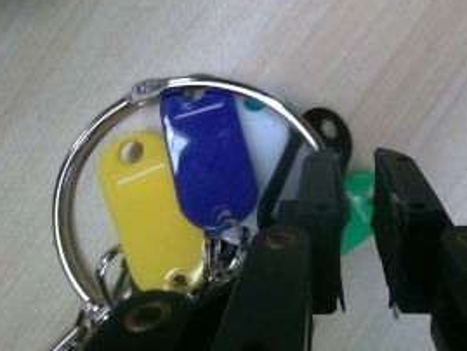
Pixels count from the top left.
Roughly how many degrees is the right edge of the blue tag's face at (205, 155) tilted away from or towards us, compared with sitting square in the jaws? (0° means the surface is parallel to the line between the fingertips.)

Away by 10 degrees

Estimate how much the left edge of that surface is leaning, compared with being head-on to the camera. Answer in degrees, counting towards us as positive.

-7

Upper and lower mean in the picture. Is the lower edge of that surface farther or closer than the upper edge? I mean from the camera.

Closer

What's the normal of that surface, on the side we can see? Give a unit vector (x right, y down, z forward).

(-0.05, -0.12, -0.99)

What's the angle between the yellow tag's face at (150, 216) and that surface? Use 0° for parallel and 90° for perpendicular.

10 degrees

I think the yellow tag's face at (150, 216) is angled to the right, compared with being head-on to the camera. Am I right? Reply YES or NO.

NO

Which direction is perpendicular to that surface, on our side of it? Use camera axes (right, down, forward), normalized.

(-0.22, -0.07, -0.97)

